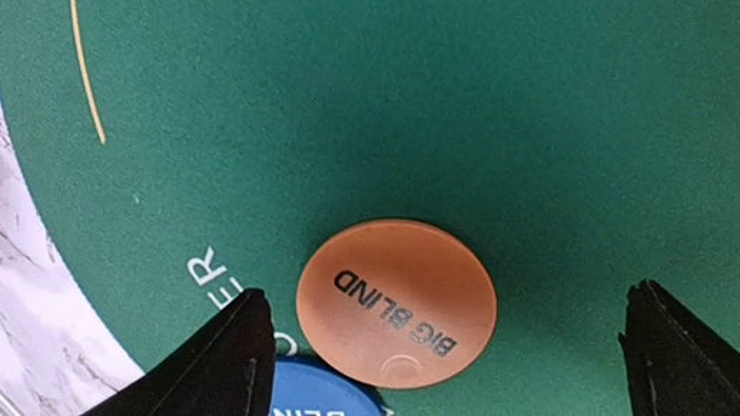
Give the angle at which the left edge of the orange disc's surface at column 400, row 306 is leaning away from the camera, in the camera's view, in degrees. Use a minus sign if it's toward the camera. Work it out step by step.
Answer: Normal (right, down, forward): x=-0.11, y=0.35, z=-0.93
Result: 3
